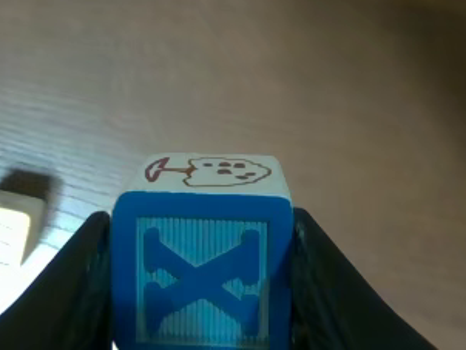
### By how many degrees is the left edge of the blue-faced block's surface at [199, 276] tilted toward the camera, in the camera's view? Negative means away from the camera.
0

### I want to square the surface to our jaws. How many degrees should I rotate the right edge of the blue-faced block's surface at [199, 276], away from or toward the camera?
turn it 1 degree away from the camera

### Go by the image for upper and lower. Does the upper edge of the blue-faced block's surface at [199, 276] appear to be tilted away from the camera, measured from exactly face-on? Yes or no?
no

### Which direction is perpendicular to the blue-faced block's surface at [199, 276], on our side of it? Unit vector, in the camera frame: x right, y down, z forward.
(0.06, 0.19, -0.98)

